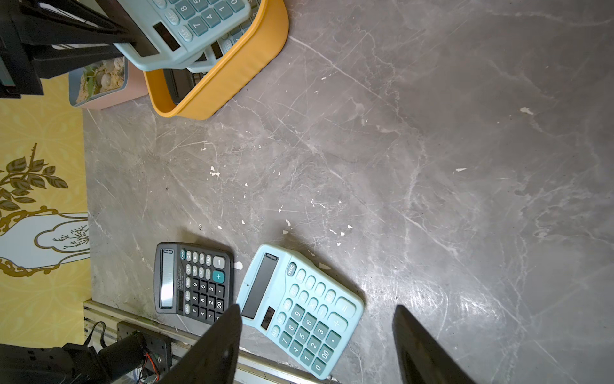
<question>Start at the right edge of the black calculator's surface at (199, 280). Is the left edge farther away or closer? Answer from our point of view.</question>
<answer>Farther away.</answer>
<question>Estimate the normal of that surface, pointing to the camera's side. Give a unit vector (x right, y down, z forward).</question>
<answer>[-0.33, 0.02, -0.95]</answer>
